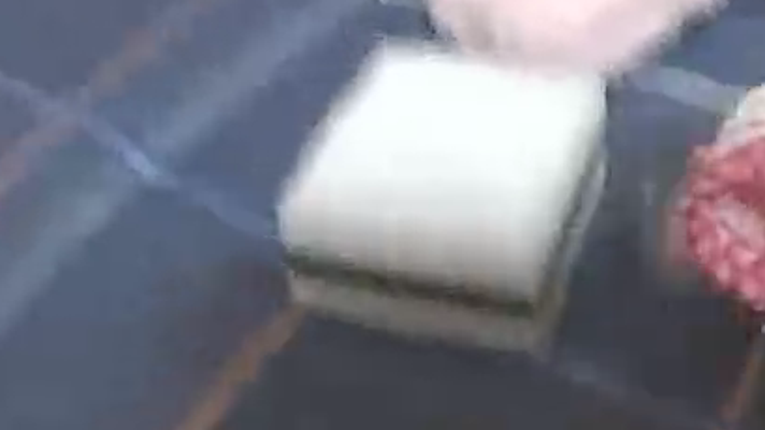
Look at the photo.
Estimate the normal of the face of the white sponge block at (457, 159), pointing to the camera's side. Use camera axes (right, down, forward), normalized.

(-0.09, -0.66, -0.74)

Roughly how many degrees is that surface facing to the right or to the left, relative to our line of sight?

3° to the left

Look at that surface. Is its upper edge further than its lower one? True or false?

true

